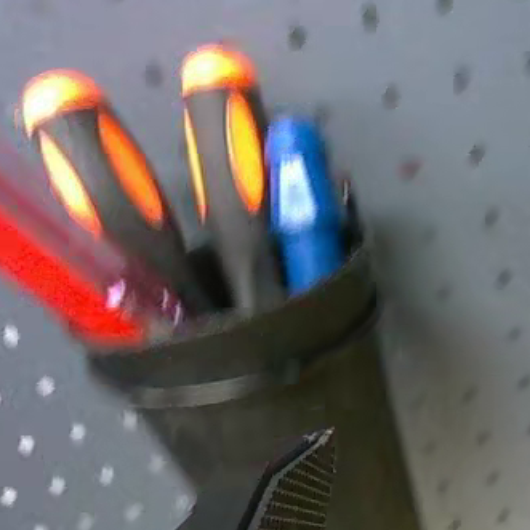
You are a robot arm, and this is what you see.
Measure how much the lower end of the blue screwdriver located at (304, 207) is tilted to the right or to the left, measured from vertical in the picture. To the right by 7 degrees
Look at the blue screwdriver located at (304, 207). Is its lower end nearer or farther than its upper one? Nearer
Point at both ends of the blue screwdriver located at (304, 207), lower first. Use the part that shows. (314, 292) and (293, 117)
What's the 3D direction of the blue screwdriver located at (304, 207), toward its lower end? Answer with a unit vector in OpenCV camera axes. [0.09, 0.97, -0.24]
